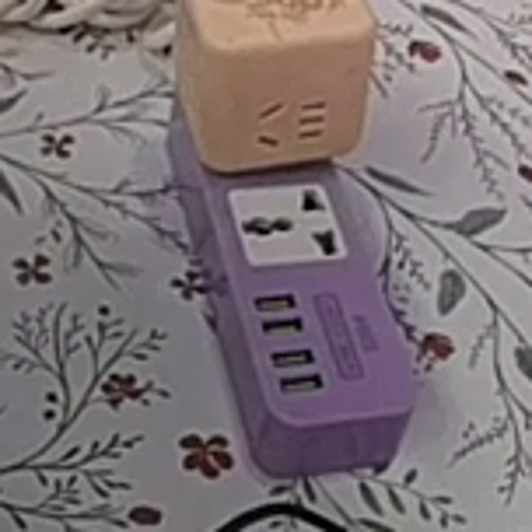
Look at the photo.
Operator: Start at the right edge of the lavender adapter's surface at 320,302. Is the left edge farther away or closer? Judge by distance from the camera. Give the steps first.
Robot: Normal (right, down, forward): x=0.12, y=-0.64, z=-0.75
Result: closer
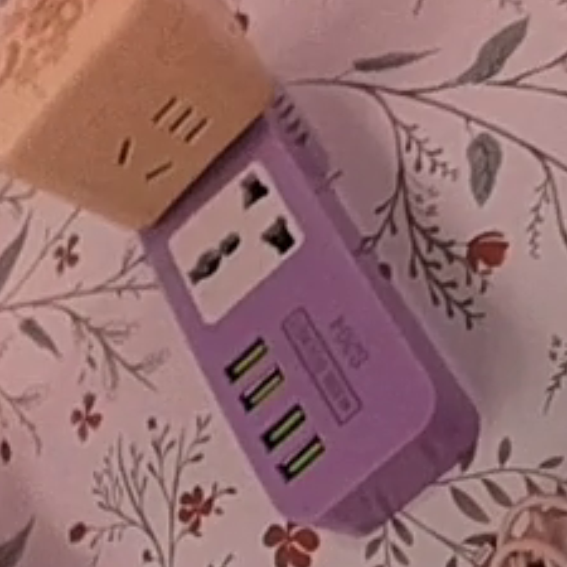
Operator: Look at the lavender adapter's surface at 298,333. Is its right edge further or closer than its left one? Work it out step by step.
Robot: Normal (right, down, forward): x=-0.51, y=-0.33, z=-0.79
Result: closer
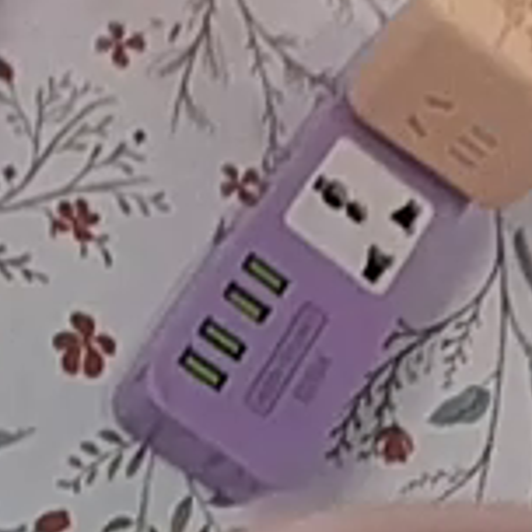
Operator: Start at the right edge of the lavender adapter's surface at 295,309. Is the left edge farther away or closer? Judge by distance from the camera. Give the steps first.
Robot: Normal (right, down, forward): x=0.35, y=-0.31, z=-0.88
Result: closer
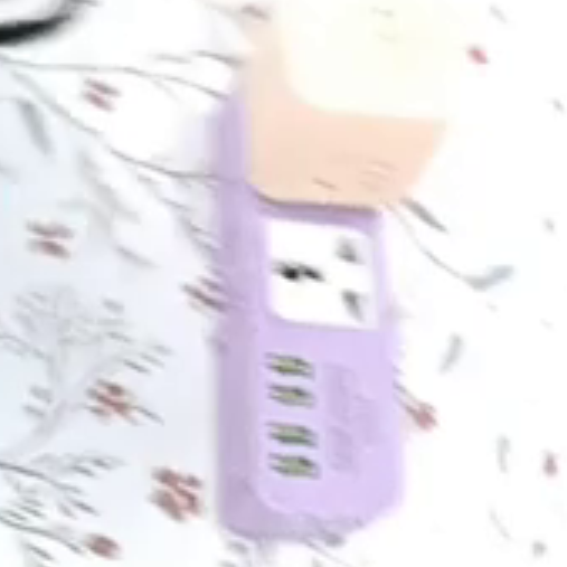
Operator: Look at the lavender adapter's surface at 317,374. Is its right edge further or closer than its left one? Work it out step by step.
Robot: Normal (right, down, forward): x=0.34, y=-0.41, z=-0.85
Result: further
